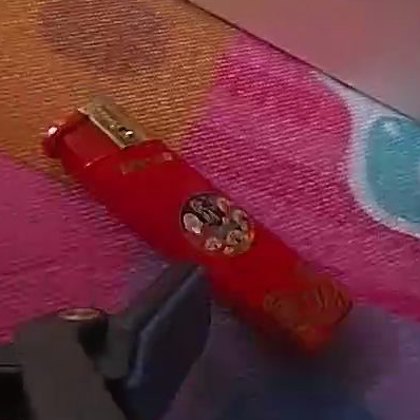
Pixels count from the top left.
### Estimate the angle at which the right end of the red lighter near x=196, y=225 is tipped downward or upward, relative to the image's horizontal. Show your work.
Ends: right x=336, y=329; left x=61, y=115
Result: Down by 38°.

